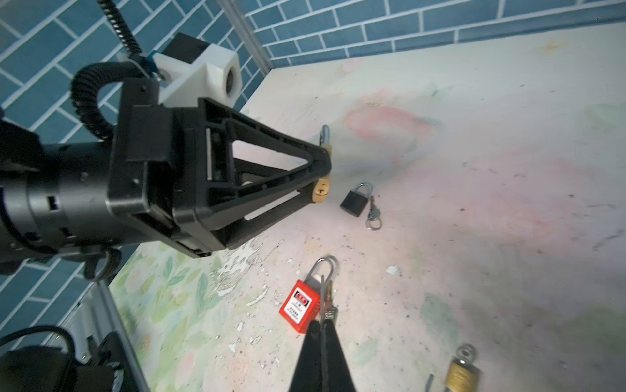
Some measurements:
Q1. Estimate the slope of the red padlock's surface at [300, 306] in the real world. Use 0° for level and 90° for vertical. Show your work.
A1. Normal (right, down, forward): x=-0.43, y=-0.52, z=-0.74
Up: x=-0.44, y=-0.52, z=-0.73
Result: 1 degree

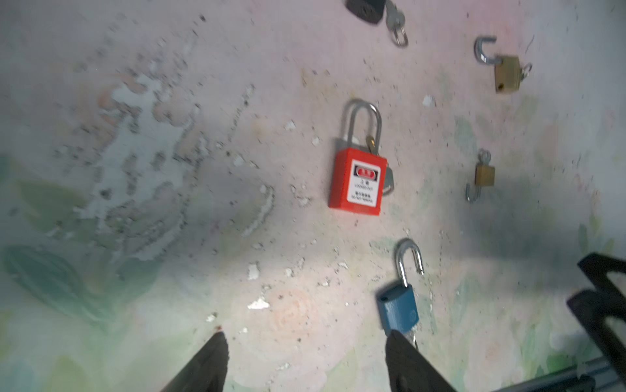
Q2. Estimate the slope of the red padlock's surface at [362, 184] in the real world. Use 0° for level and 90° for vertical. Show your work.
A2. Normal (right, down, forward): x=0.38, y=-0.02, z=-0.93
Up: x=0.37, y=-0.03, z=-0.93
Result: 0 degrees

